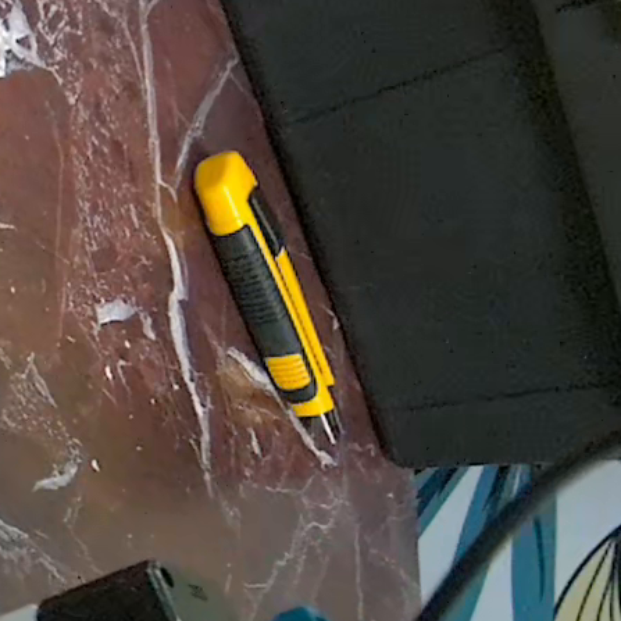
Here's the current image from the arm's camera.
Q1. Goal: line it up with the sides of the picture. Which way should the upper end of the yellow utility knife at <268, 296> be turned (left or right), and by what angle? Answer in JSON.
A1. {"turn": "right", "degrees": 22}

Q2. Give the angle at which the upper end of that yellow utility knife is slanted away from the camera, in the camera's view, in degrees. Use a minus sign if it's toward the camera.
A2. -30

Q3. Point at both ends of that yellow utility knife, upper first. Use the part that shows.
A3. <211, 157> and <328, 441>

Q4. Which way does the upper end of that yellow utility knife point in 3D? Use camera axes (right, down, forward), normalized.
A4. x=-0.29, y=-0.81, z=-0.52

